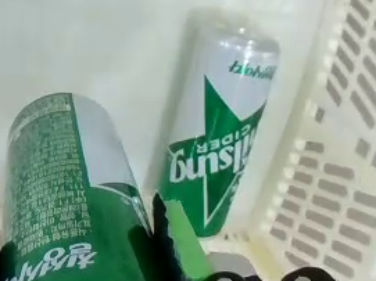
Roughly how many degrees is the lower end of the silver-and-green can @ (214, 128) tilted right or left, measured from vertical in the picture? 13° left
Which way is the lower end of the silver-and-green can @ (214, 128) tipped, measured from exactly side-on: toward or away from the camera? away
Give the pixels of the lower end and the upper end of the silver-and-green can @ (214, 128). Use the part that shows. (188, 233) and (235, 23)
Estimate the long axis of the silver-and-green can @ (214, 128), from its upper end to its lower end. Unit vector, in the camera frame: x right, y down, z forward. [-0.20, 0.92, 0.34]
